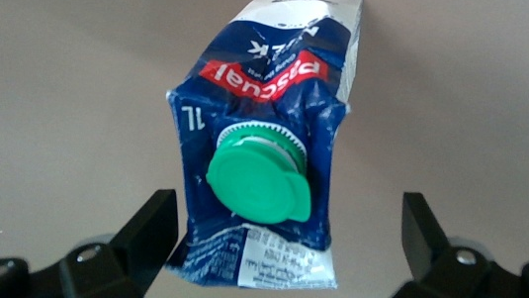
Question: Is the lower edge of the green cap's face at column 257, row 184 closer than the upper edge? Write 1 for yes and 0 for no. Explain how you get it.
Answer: Normal (right, down, forward): (-0.37, 0.59, -0.72)
Result: 0

